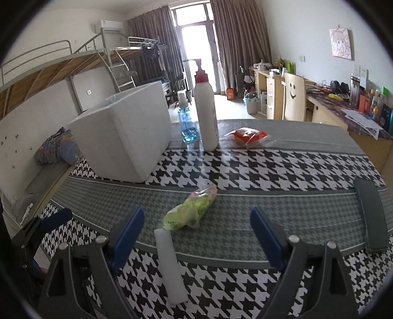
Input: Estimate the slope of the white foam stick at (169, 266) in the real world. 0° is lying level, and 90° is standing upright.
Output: 0 degrees
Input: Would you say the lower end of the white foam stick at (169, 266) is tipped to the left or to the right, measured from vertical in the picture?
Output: to the right
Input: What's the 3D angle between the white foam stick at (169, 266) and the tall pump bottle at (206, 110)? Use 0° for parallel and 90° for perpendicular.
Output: 82 degrees
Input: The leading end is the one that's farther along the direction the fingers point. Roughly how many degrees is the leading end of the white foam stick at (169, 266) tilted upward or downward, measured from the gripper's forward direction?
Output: 22 degrees upward
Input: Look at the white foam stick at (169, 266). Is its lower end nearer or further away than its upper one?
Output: nearer
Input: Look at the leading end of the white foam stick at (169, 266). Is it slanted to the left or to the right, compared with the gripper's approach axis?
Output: to the left
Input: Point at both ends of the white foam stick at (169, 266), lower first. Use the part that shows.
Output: (179, 304) and (161, 228)
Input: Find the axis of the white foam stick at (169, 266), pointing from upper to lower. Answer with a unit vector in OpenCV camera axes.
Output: (0.29, 0.54, -0.79)
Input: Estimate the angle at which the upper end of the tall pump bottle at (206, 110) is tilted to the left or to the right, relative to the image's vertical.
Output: 8 degrees to the left
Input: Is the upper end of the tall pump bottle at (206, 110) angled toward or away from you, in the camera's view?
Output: toward me
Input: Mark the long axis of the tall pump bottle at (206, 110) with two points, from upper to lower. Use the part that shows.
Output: (199, 70) and (211, 151)
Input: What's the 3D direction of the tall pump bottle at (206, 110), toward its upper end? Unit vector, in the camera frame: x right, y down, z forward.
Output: (-0.16, -0.87, -0.47)
